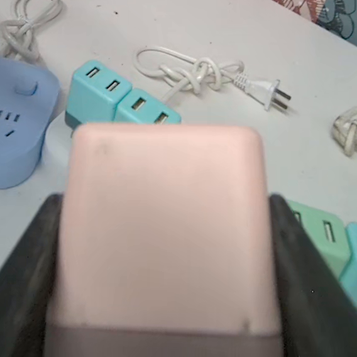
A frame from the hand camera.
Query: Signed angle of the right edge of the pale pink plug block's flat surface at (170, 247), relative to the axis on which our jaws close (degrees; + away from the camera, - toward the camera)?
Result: -4
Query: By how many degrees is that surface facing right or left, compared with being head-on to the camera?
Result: 3 deg left
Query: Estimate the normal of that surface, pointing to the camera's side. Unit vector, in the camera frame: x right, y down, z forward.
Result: [-0.03, -0.12, -0.99]
